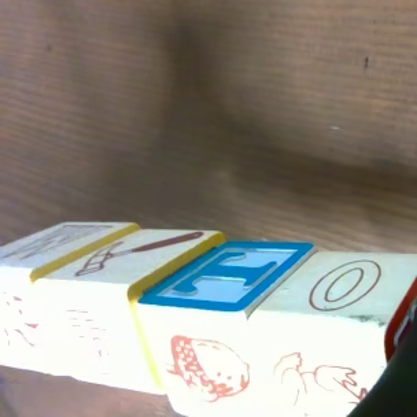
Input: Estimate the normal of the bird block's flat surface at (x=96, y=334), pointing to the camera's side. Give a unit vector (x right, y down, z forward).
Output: [-0.70, 0.26, -0.67]
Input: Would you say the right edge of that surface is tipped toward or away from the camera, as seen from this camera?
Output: Toward
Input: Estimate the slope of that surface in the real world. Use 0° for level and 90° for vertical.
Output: 20°
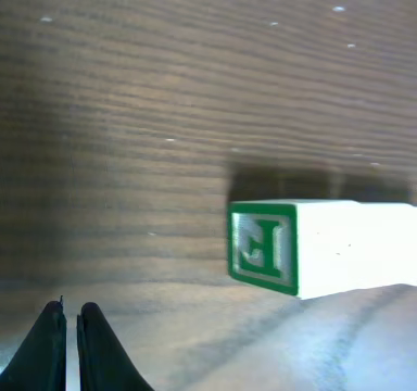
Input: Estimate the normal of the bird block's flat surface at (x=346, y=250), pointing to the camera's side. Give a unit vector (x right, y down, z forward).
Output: [0.69, 0.00, -0.73]
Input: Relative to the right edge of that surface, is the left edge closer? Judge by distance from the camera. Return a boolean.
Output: True
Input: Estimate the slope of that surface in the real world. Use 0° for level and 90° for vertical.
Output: 1°
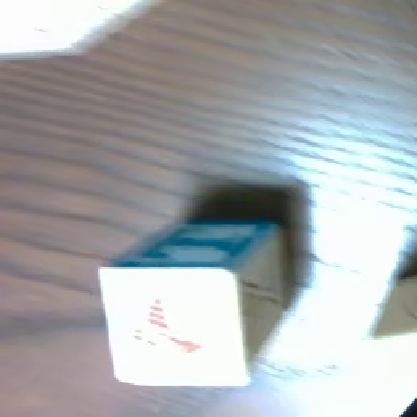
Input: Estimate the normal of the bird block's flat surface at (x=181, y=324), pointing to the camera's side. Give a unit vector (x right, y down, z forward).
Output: [-0.46, 0.30, -0.84]
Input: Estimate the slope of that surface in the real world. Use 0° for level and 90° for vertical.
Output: 2°
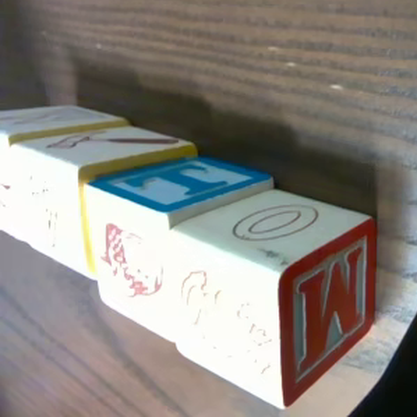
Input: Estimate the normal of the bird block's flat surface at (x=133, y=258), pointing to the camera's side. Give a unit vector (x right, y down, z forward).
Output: [-0.79, 0.23, -0.58]
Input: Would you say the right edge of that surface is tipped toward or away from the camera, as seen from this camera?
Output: Toward
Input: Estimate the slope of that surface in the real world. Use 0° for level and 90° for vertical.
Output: 4°
